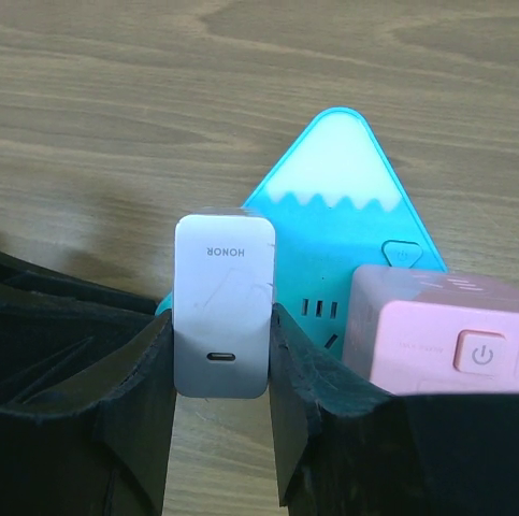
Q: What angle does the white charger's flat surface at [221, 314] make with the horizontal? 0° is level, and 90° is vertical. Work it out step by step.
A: Normal (right, down, forward): (0.07, 0.07, -1.00)
Up: (-0.06, -0.10, -0.99)
Result: 12°
